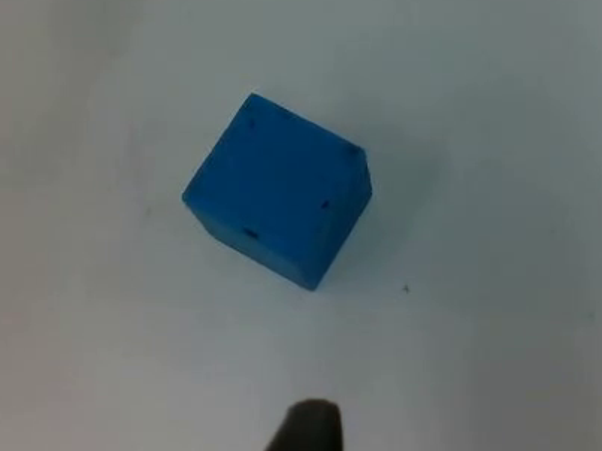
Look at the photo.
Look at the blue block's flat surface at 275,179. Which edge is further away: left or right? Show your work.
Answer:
Normal (right, down, forward): [-0.14, -0.31, -0.94]
Result: Left.
